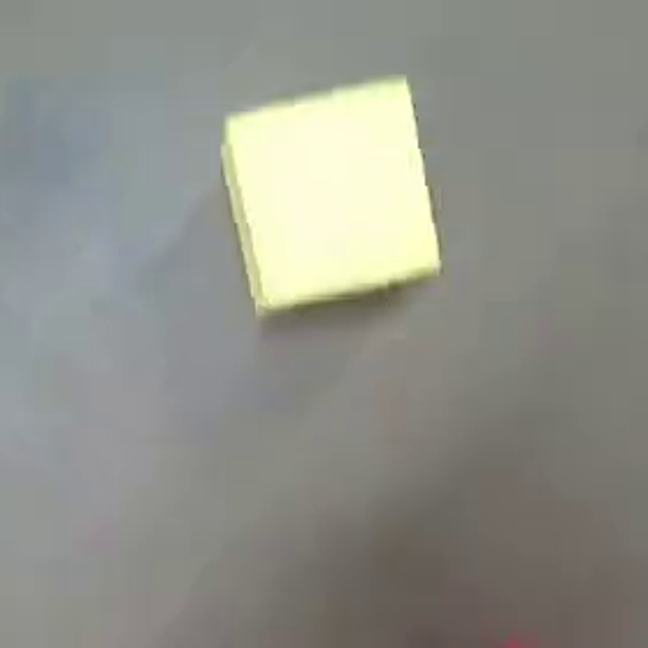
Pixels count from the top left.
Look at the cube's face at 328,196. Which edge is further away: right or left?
right

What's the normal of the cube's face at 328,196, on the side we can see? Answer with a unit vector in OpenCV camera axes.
[0.14, -0.06, -0.99]

